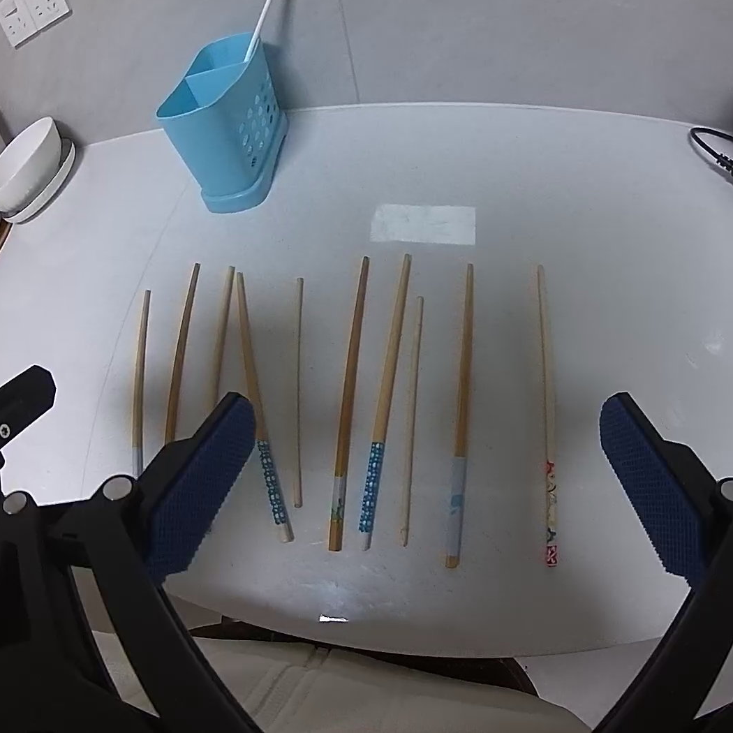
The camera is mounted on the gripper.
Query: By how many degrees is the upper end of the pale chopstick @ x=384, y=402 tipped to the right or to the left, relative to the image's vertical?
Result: right by 9°
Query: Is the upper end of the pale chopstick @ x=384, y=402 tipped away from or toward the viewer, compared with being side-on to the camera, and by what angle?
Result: away by 17°
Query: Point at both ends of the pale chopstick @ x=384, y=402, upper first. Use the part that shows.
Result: x=408, y=253 and x=362, y=549
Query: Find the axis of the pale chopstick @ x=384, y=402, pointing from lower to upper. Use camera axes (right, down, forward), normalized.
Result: [0.17, -0.93, 0.33]
